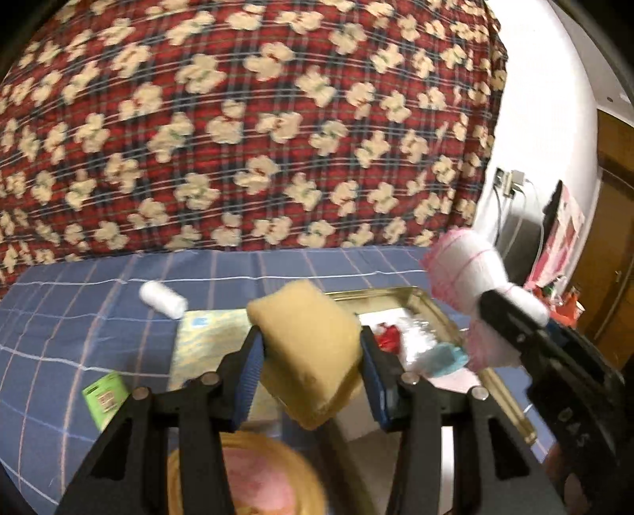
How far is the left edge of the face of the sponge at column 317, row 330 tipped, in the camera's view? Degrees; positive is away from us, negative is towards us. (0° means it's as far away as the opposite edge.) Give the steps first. Normal (right, down, forward): [0.09, -0.81, -0.58]
Result: -7
